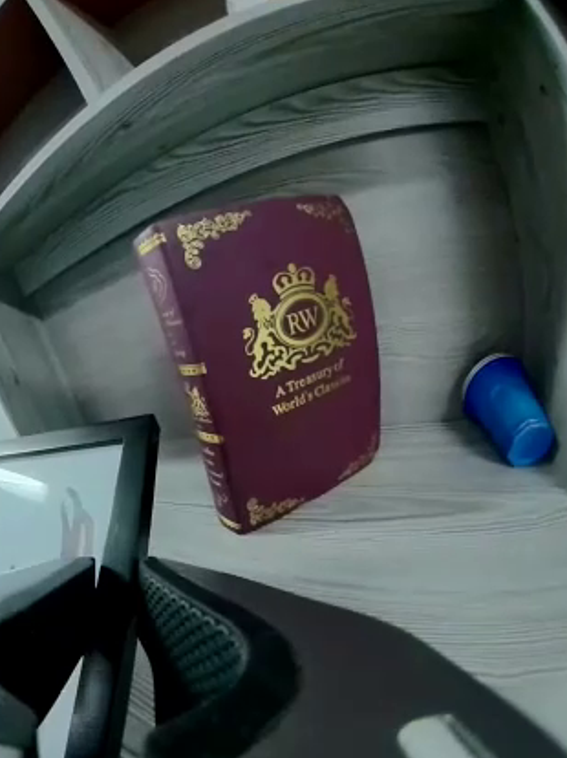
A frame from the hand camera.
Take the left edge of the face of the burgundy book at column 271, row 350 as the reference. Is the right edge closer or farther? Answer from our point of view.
Farther
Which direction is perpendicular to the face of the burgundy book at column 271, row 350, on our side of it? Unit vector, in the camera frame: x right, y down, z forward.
[0.62, 0.14, -0.77]
